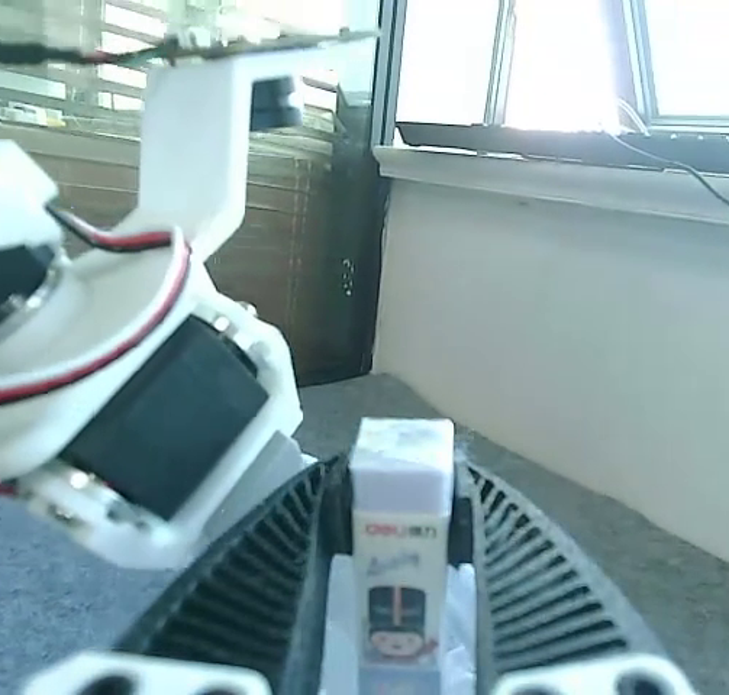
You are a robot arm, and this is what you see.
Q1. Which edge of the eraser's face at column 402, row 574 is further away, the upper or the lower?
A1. lower

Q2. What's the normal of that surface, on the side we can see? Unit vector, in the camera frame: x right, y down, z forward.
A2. (-0.15, 0.37, -0.92)

